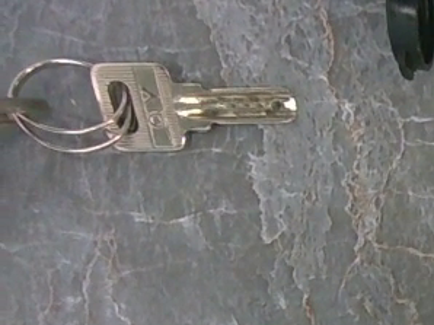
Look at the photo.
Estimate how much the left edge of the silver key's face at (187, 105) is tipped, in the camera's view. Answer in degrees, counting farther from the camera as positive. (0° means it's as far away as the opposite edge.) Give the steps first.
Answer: Normal (right, down, forward): x=-0.40, y=0.04, z=-0.92
Result: 25
